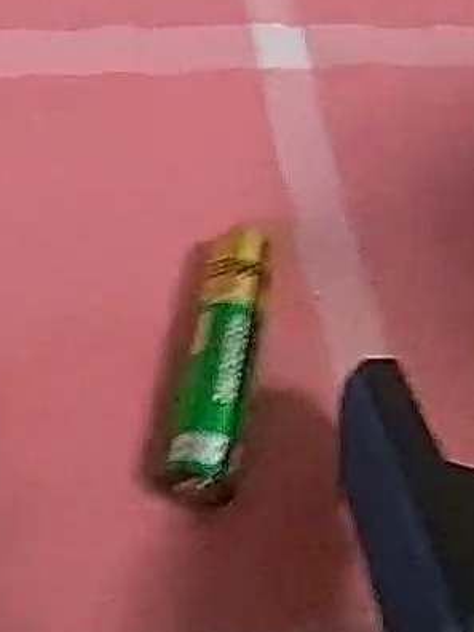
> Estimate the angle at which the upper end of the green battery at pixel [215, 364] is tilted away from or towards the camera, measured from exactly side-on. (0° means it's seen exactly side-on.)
Away from the camera by 31 deg
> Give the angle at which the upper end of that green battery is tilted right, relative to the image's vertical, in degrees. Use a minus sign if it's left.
12
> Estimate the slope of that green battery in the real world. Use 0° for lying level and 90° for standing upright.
2 deg
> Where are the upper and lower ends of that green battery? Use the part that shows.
[243, 226] and [185, 502]
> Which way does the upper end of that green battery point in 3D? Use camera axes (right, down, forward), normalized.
x=0.16, y=-0.82, z=0.55
